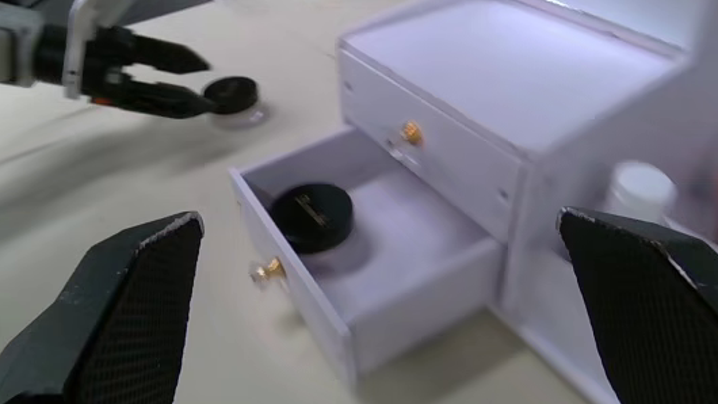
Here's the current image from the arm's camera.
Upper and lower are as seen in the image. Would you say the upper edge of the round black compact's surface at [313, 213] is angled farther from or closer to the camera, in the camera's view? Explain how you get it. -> Normal (right, down, forward): (-0.07, -0.69, -0.72)
Result: Farther
